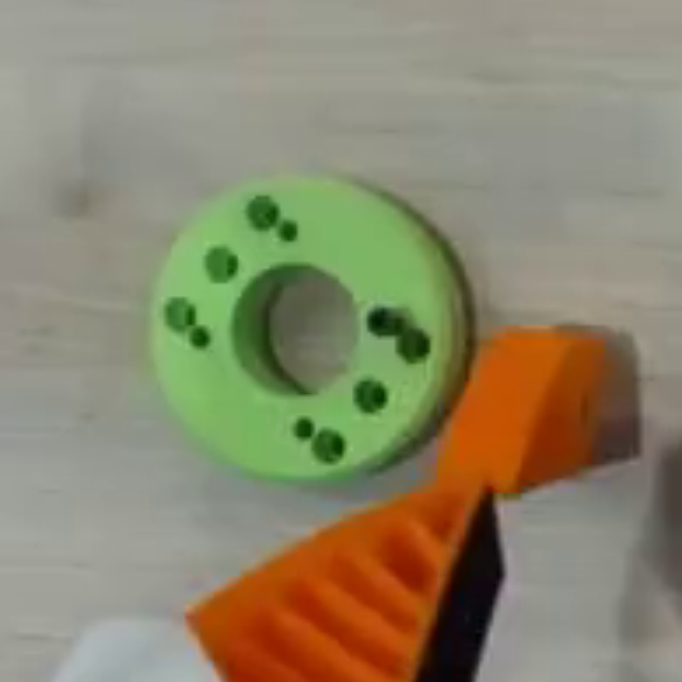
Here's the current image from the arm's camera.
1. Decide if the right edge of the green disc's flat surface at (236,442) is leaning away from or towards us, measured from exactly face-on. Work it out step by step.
Normal (right, down, forward): (-0.39, -0.02, -0.92)
Result: towards us
